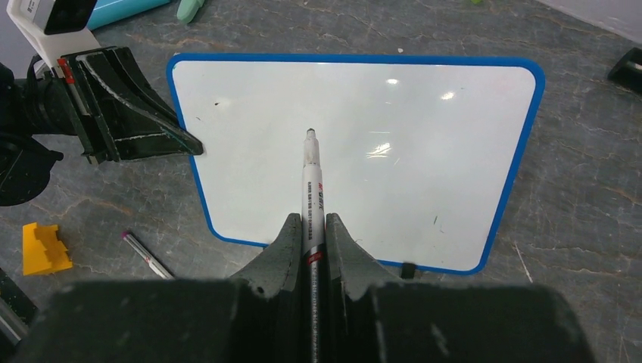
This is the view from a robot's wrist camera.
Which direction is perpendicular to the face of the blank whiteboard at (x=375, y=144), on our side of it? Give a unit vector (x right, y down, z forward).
(-0.26, 0.50, -0.82)
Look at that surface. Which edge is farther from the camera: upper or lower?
Lower.
